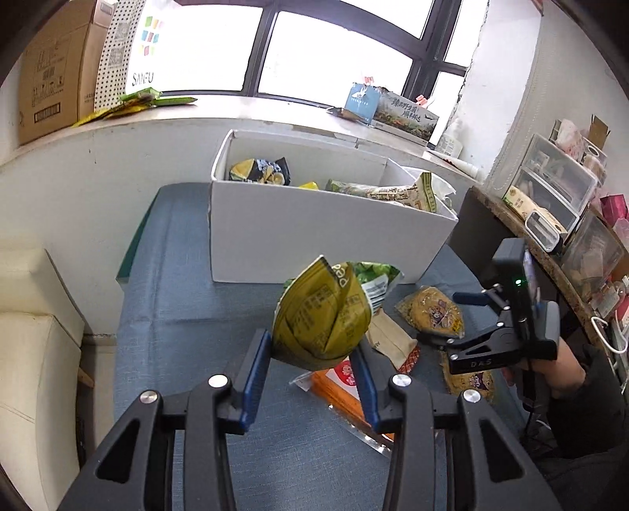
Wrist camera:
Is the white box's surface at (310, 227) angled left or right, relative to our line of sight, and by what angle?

14 deg right

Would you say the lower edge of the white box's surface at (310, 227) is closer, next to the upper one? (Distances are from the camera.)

No

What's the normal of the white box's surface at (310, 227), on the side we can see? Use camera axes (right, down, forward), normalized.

x=0.22, y=0.67, z=-0.71

